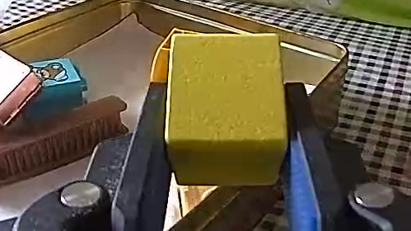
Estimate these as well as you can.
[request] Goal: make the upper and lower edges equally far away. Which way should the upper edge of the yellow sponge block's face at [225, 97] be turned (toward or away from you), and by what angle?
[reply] turn it 25 degrees toward me
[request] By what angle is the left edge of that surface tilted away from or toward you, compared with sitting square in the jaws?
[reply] 1 degree away
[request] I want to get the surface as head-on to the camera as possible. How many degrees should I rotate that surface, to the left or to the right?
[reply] turn it 1 degree right
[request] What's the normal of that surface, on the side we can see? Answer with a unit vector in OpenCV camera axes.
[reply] x=-0.05, y=-0.39, z=-0.92
